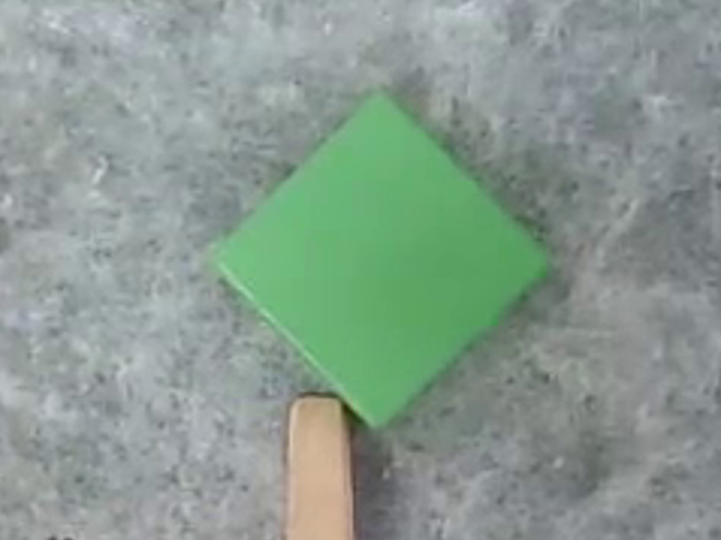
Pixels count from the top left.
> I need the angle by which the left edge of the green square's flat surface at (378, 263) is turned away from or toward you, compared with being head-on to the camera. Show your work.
Normal (right, down, forward): x=0.06, y=-0.10, z=-0.99
Result: 4° toward
